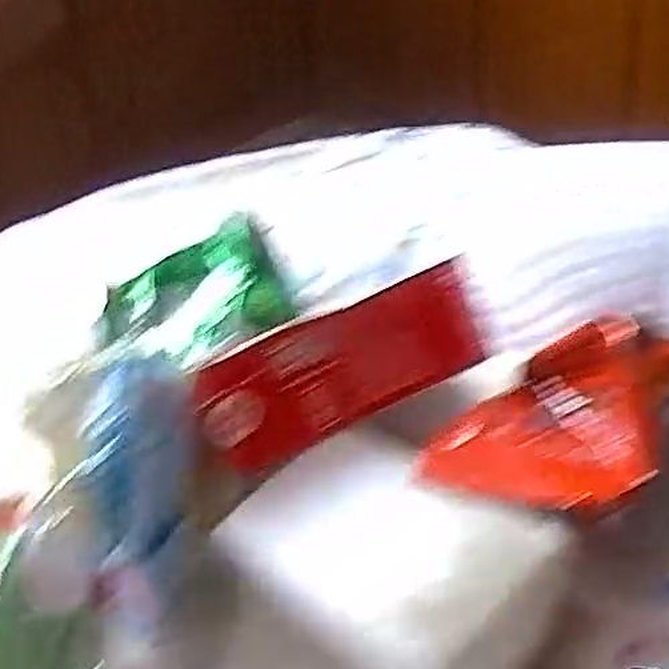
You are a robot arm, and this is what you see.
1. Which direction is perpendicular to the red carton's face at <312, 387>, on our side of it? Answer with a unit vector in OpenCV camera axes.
x=0.21, y=-0.22, z=-0.95
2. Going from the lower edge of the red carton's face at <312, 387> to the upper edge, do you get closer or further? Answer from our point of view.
Further.
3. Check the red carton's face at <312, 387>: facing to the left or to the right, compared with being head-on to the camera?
Right.
